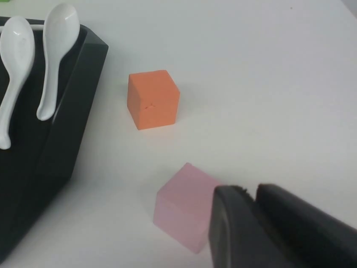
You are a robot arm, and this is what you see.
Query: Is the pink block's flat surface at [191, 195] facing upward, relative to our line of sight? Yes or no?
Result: Yes.
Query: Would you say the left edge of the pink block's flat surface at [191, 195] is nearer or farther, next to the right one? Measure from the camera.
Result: Nearer.
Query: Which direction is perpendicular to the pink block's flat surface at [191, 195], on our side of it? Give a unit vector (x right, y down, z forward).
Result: [0.12, -0.73, -0.68]
